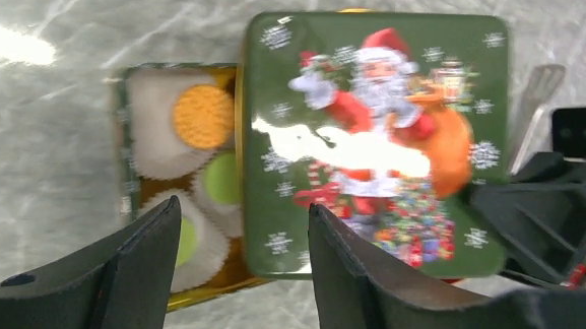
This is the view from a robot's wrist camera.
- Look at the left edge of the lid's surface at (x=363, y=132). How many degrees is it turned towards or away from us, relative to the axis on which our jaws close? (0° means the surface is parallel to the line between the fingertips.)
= 3 deg towards
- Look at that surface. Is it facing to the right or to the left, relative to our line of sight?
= right
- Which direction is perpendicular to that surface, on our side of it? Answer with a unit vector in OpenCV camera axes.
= [0.13, 0.08, -0.99]
